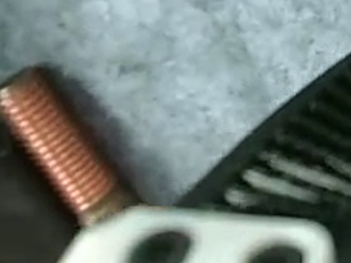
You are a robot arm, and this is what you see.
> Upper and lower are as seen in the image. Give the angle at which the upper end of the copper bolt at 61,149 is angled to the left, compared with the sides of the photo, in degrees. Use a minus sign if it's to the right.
36
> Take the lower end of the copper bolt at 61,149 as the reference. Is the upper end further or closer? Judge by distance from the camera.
closer
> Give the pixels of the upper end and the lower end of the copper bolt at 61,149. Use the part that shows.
9,79 and 112,218
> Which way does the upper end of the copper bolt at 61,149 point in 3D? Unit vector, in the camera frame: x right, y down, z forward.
(-0.52, -0.78, -0.35)
